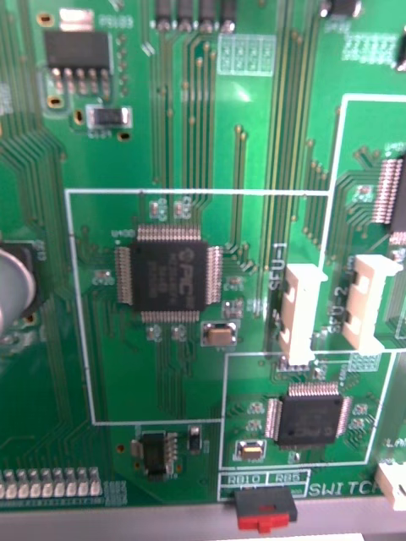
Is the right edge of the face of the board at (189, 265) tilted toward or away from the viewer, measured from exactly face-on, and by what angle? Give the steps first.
Normal (right, down, forward): (0.07, 0.36, -0.93)
Result: 2° away from the viewer.
